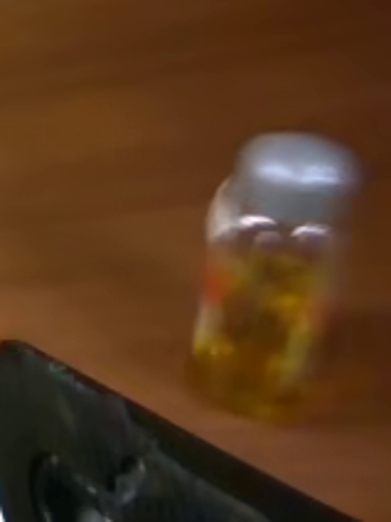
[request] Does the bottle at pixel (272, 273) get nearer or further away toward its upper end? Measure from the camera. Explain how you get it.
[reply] Ends: upper (299, 132); lower (246, 415)
Axis, lower to upper (right, down, forward): x=0.10, y=-0.69, z=-0.72
Result: Nearer.
